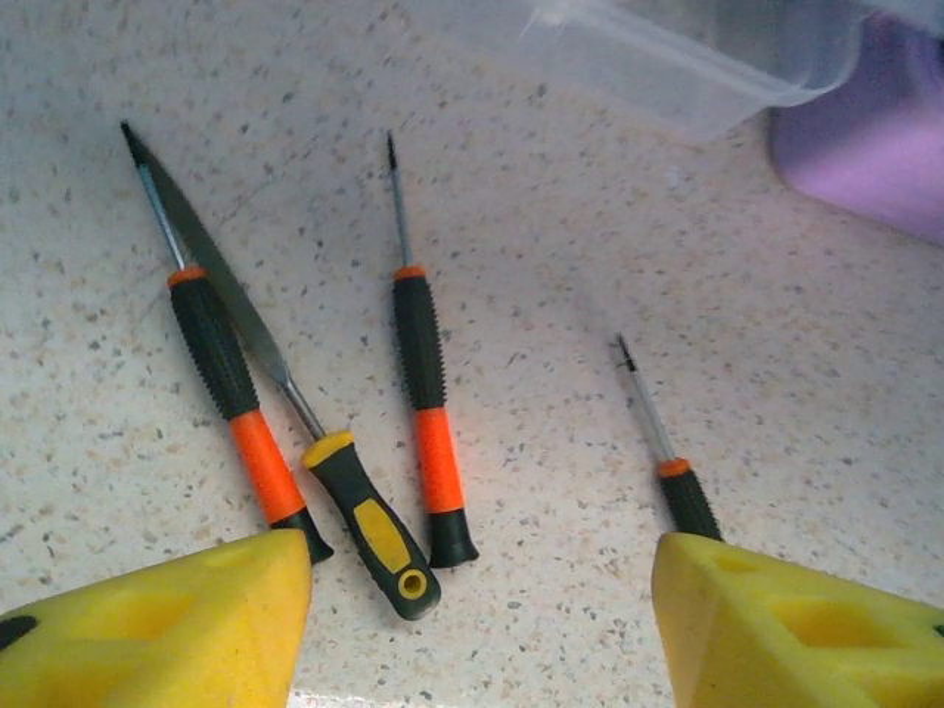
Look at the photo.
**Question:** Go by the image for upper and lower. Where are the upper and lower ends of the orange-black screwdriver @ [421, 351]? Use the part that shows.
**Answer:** [388, 133] and [454, 566]

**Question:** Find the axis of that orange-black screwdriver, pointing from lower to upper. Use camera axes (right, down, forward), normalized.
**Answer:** x=-0.16, y=-0.97, z=0.18

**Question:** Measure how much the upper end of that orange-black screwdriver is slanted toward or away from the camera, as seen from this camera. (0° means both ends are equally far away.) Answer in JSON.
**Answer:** {"direction": "away", "degrees": 13}

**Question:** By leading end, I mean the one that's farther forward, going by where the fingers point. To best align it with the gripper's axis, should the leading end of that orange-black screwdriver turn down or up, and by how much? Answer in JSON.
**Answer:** {"turn": "down", "degrees": 53}

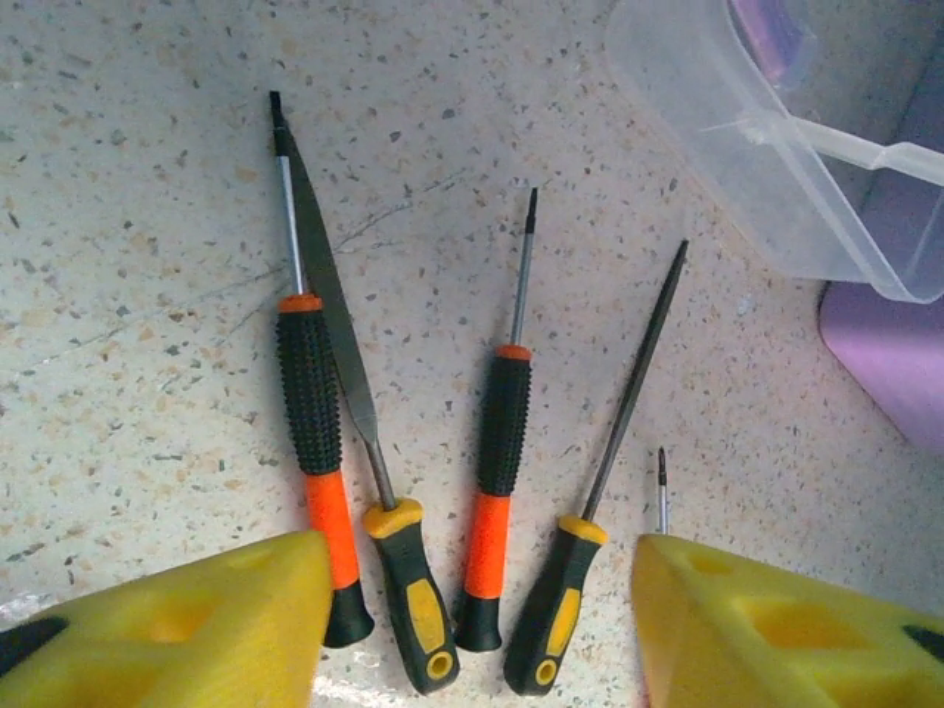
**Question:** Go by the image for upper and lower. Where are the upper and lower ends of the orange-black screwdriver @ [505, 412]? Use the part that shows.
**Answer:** [534, 189] and [474, 651]

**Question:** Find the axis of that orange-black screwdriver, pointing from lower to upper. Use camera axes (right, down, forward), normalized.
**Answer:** x=0.13, y=-0.99, z=0.02

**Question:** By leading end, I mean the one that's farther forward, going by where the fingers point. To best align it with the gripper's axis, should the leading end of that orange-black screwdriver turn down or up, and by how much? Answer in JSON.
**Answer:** {"turn": "down", "degrees": 62}

